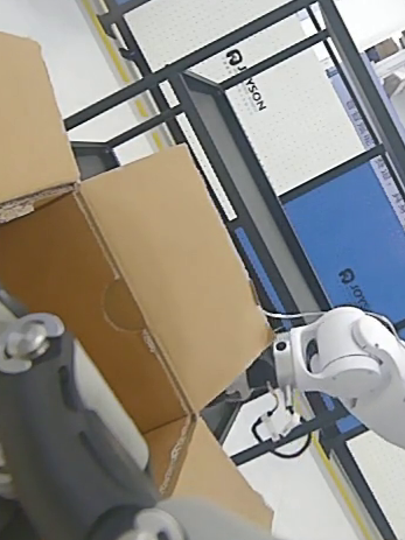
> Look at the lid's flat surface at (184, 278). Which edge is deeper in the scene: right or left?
The right edge.
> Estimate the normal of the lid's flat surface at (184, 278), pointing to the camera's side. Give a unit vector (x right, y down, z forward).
[0.57, -0.12, -0.82]
